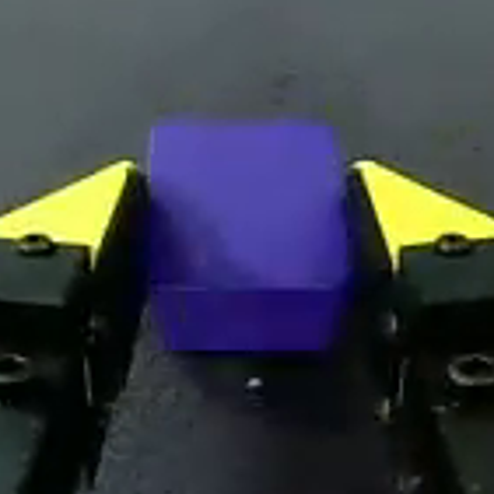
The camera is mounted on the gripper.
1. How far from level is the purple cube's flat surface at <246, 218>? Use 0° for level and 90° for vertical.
3 deg.
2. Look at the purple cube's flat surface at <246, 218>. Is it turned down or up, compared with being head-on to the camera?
Up.
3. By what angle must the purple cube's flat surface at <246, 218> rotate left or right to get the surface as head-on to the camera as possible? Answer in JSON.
{"turn": "left", "degrees": 1}
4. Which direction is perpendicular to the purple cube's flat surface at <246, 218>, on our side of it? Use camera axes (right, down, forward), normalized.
x=0.02, y=-0.37, z=-0.93
